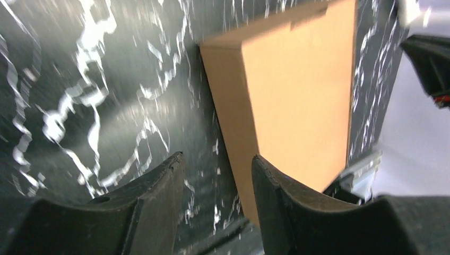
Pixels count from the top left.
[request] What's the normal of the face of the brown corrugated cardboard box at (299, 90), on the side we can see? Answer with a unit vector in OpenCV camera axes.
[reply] x=0.62, y=0.28, z=-0.73
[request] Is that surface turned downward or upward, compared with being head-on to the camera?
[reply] downward
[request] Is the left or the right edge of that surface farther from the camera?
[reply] the right edge
